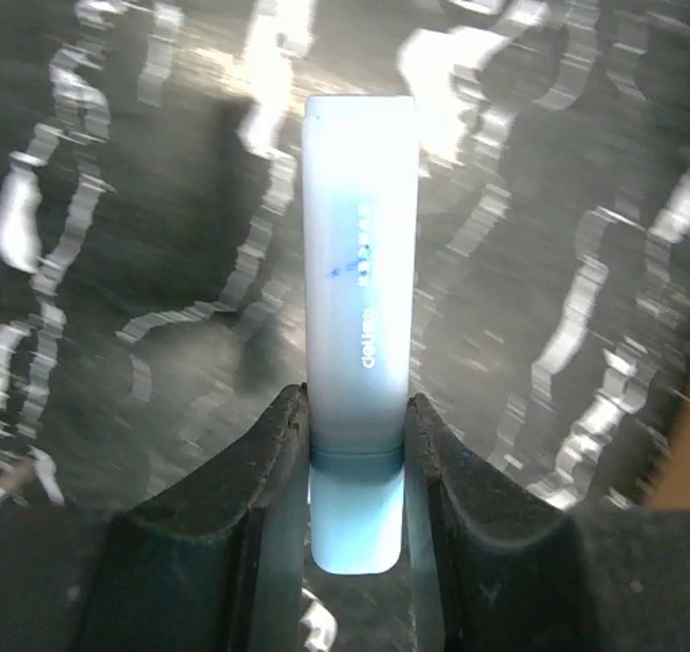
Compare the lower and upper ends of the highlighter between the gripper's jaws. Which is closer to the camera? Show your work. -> Ends: upper x=365, y=95; lower x=354, y=574
Axis, lower to upper (right, down, forward): [0.01, -0.93, -0.36]
Result: upper
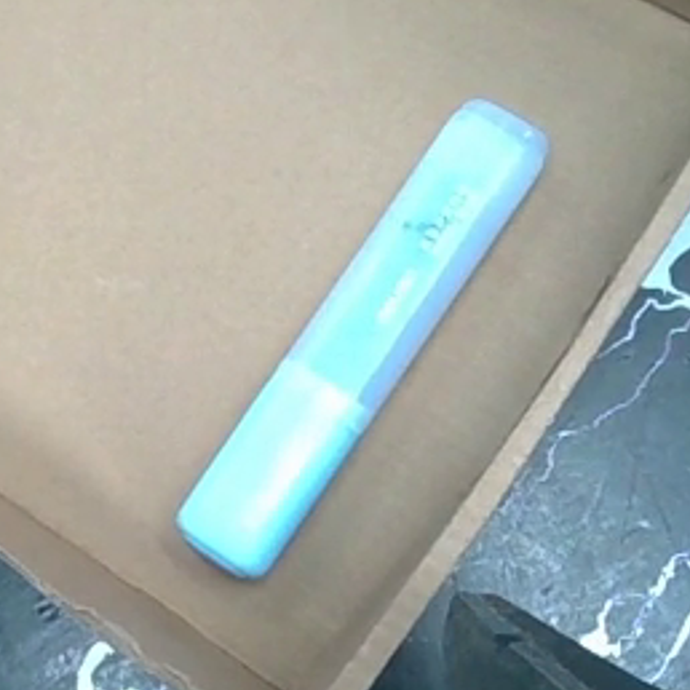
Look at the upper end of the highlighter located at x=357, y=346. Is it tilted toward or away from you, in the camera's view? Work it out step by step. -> Ends: upper x=513, y=113; lower x=212, y=562
Axis, lower to upper (right, down, forward): [0.54, -0.82, 0.20]
Result: away
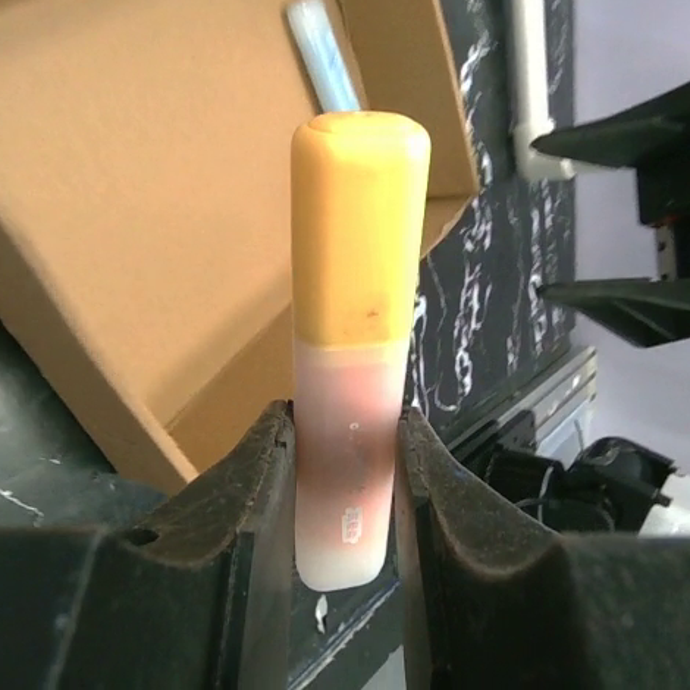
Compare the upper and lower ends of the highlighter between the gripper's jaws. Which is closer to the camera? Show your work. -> Ends: upper x=366, y=111; lower x=338, y=592
Axis, lower to upper (right, down, forward): [0.04, -0.84, -0.54]
Result: upper
